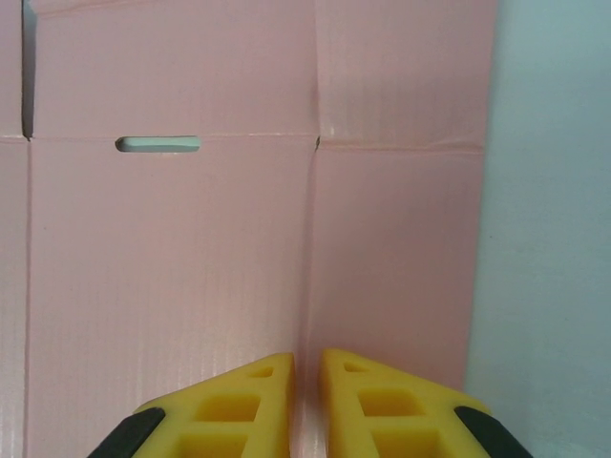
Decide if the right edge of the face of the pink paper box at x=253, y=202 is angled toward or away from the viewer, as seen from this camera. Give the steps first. Normal (right, down, forward): [-0.32, 0.03, -0.95]
Result: toward
